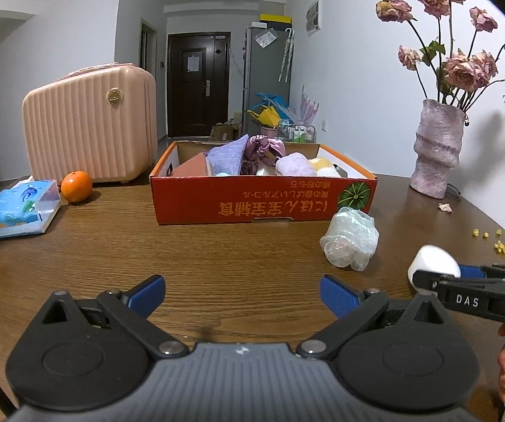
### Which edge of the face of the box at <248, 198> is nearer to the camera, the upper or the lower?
Upper

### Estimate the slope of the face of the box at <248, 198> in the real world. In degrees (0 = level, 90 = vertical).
88 degrees

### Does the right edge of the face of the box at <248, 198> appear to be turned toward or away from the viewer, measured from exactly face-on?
Away

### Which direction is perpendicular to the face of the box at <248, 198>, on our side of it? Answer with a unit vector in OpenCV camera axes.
[0.15, 0.52, -0.84]

